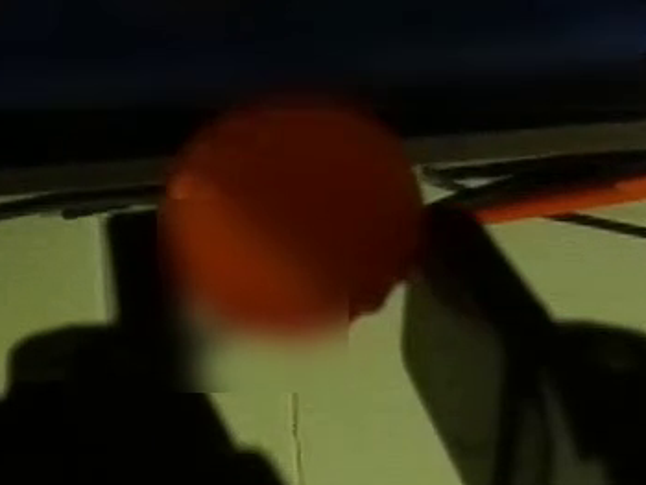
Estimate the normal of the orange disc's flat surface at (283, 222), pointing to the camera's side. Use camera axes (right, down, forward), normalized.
x=0.20, y=-0.08, z=-0.98

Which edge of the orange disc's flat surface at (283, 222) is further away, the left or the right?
right

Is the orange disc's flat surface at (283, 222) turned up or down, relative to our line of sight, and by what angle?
5 degrees up

